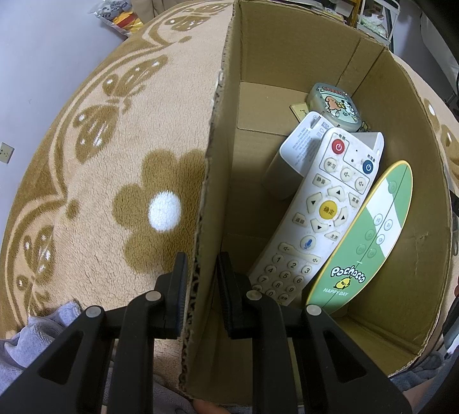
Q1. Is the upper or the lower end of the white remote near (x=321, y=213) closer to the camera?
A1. Upper.

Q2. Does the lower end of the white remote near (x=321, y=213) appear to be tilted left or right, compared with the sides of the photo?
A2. Left.

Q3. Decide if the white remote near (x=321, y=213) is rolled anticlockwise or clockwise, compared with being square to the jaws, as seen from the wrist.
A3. Clockwise.

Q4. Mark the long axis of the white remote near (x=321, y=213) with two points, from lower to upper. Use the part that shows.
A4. (x=263, y=295) and (x=362, y=122)

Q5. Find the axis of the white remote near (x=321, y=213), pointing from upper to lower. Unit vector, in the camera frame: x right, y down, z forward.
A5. [-0.39, 0.85, 0.36]

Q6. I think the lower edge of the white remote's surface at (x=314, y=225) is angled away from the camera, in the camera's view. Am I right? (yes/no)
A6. Yes.

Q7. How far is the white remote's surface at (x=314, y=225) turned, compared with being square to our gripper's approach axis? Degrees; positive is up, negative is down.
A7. -6

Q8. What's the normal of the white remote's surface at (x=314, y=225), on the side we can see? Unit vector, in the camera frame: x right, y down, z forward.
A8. [-0.10, 0.35, -0.93]

